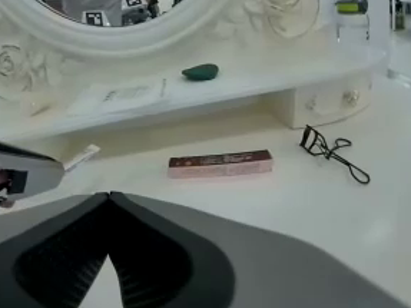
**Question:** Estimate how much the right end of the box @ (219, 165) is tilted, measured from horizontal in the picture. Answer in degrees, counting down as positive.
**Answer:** -4

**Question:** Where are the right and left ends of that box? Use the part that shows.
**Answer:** (272, 160) and (168, 168)

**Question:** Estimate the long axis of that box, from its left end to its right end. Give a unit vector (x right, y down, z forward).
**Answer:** [1.00, -0.08, -0.01]

